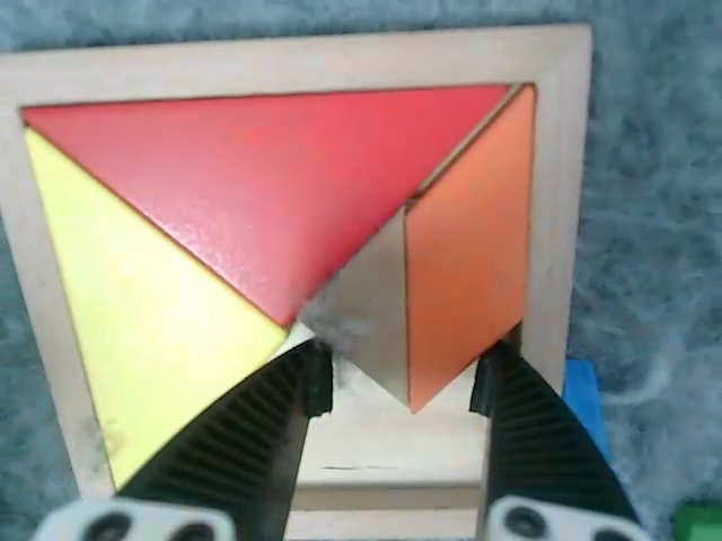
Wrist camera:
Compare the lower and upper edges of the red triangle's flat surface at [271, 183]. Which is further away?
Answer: Lower.
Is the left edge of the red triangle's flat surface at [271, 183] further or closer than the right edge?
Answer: Further.
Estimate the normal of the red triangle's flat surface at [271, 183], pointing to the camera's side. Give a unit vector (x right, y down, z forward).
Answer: x=-0.07, y=0.30, z=-0.95
